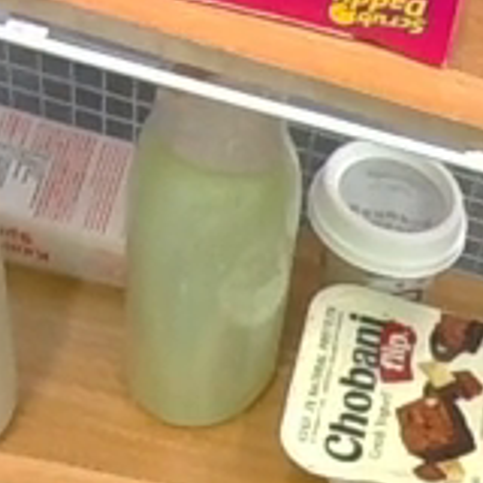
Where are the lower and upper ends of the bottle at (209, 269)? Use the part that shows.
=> (192, 426) and (226, 104)
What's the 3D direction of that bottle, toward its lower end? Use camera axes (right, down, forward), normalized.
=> x=-0.13, y=0.77, z=0.63
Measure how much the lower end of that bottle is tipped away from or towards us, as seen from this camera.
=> 41 deg away
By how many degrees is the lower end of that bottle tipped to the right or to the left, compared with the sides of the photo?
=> 6 deg left
